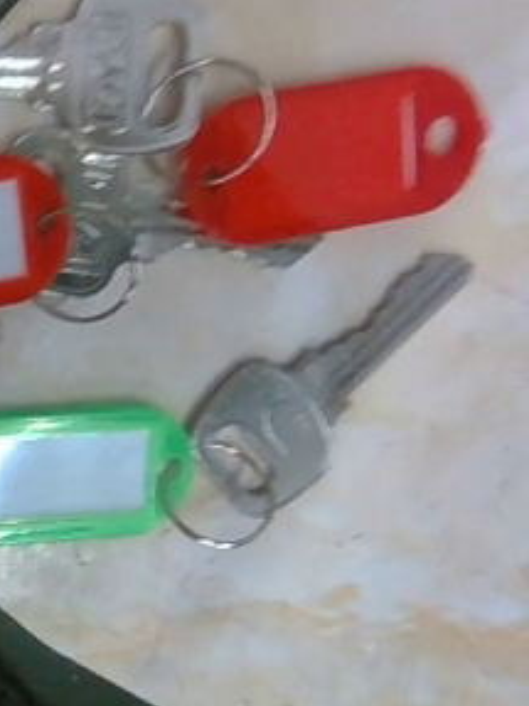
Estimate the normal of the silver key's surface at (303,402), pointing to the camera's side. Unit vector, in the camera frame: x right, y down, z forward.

(0.54, 0.14, -0.83)

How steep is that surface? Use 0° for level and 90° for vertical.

0°

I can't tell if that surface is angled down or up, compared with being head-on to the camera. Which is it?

down

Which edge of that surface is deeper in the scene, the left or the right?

the right edge

